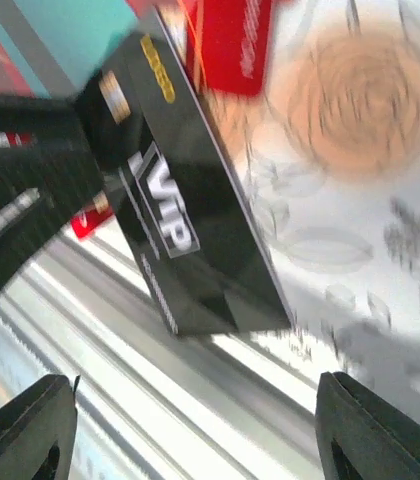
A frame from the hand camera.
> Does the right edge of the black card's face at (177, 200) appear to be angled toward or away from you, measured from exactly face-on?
Toward
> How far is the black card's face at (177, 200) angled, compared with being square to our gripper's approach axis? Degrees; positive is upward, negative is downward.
-2
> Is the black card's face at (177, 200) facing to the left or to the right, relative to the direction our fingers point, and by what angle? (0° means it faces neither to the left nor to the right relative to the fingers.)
Left by 41°
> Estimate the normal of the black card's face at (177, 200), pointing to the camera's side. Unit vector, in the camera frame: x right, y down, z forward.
[-0.65, 0.35, -0.68]
